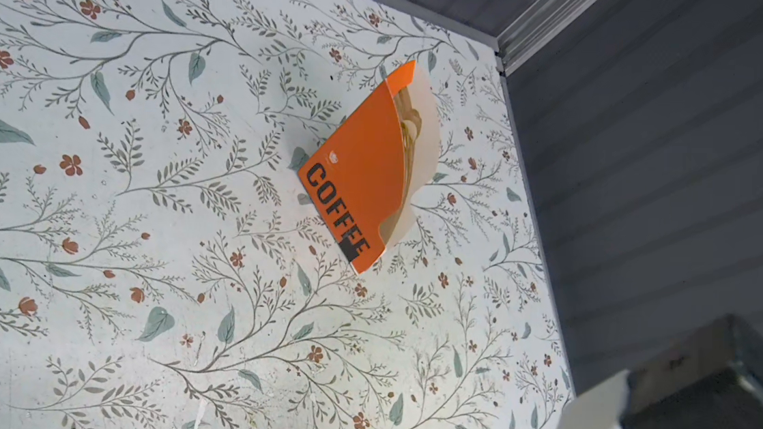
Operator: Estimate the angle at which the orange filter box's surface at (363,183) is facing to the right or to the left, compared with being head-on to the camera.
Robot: 32° left.
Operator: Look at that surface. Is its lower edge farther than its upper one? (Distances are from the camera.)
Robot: Yes.
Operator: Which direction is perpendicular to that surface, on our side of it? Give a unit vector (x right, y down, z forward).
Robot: (-0.48, 0.34, -0.81)
